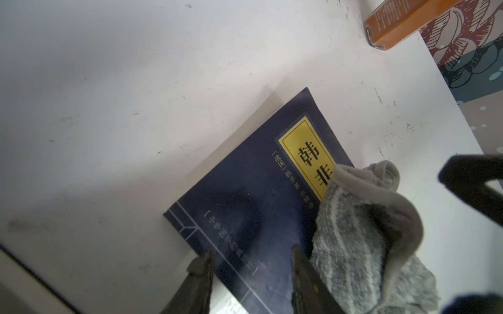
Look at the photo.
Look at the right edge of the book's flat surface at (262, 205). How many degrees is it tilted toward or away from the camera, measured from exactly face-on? Away from the camera by 23°
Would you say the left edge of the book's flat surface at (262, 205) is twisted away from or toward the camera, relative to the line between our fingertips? Toward the camera
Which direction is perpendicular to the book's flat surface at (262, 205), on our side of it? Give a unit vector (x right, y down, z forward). [0.33, -0.09, -0.94]
